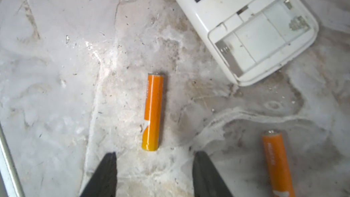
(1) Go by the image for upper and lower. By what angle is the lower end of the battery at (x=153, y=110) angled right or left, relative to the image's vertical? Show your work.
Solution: Ends: lower (x=149, y=150); upper (x=156, y=74)
Result: Left by 5 degrees
